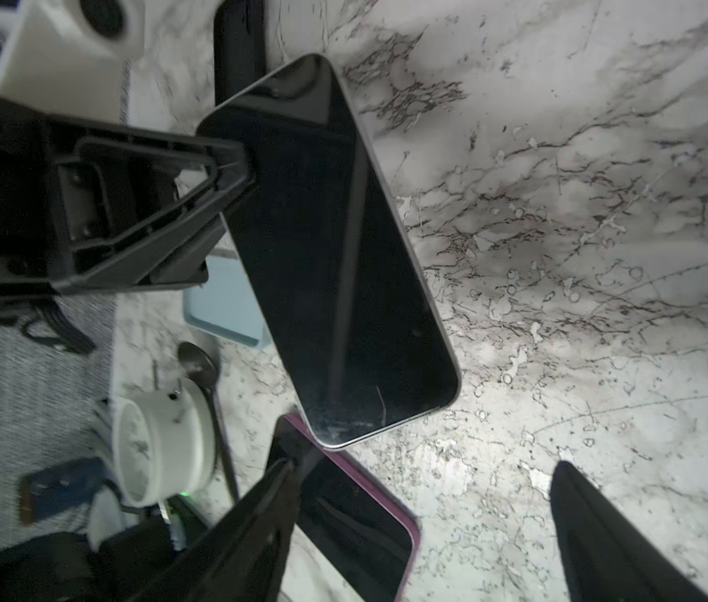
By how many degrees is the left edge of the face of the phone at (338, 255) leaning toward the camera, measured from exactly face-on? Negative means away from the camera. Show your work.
Normal (right, down, forward): (-0.41, 0.11, -0.91)
Result: -26
